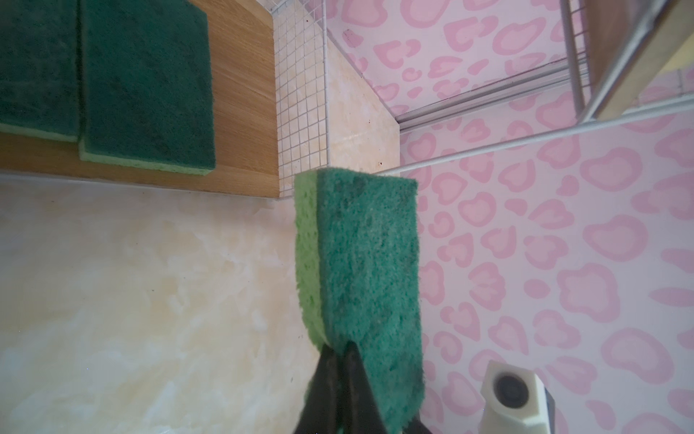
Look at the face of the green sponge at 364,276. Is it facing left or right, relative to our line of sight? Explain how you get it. Normal (right, down, forward): x=0.70, y=0.00, z=-0.71
Result: right
